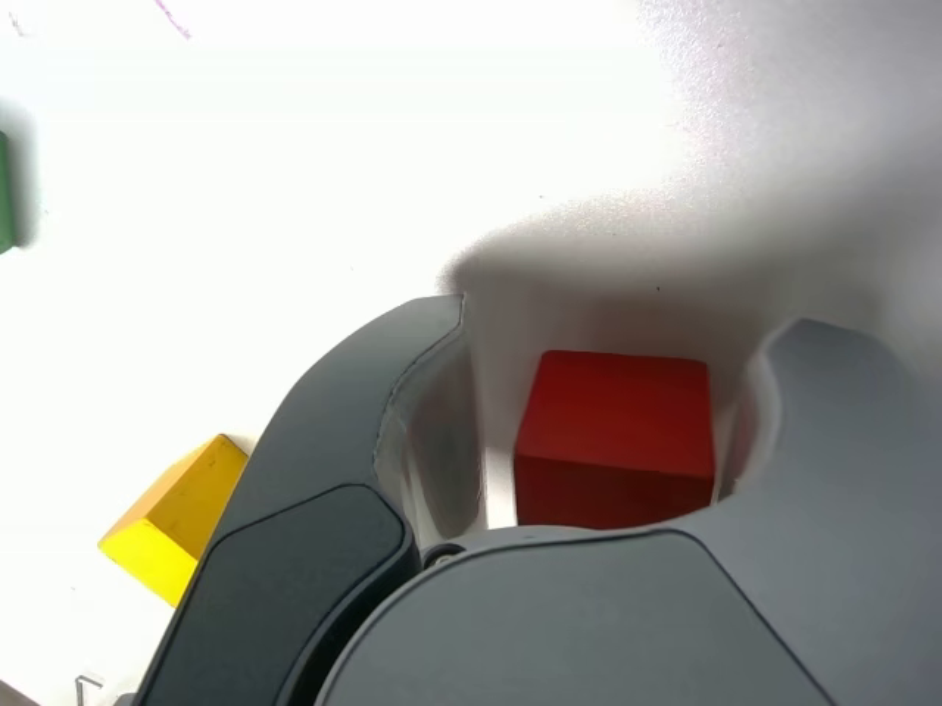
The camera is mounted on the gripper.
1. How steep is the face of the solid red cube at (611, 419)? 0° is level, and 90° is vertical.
87 degrees.
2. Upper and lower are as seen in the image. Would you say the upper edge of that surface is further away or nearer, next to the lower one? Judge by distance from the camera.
Further away.
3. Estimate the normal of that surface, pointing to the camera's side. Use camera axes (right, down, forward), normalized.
(-0.05, -0.86, -0.51)
